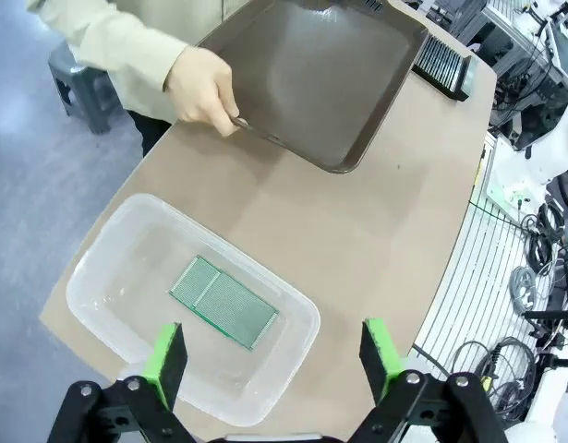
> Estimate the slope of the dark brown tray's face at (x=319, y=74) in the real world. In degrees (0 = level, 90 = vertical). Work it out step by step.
Normal (right, down, forward): [0.11, -0.27, -0.96]
Up: [0.19, -0.25, -0.95]
Result: 5 degrees.
